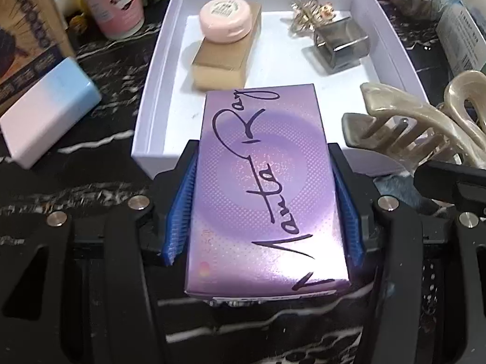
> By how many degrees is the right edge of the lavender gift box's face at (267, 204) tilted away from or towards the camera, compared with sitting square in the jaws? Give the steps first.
Normal (right, down, forward): x=-0.07, y=-0.44, z=-0.90
Line between the fingertips: x=1.00, y=0.01, z=-0.04
Result: 2 degrees towards
